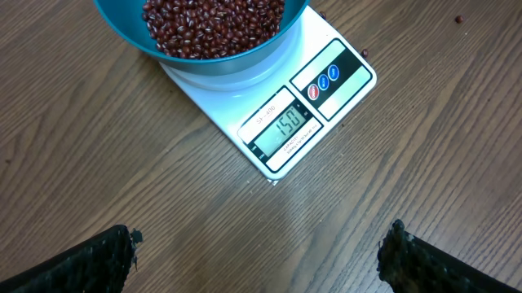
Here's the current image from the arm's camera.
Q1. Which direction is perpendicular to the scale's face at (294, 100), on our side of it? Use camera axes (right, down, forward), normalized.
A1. (0.05, -0.09, -0.99)

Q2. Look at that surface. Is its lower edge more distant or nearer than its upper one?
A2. nearer

